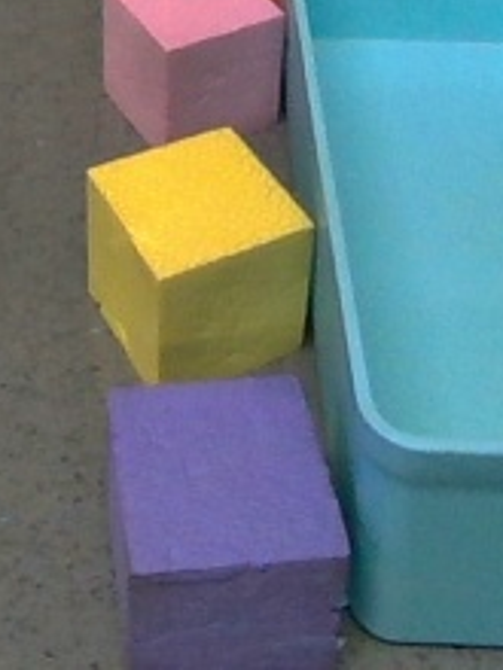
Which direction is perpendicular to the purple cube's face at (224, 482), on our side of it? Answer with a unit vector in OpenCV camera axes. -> x=0.07, y=-0.66, z=-0.74
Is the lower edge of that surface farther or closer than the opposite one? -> closer
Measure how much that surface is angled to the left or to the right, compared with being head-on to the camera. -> to the right by 4 degrees
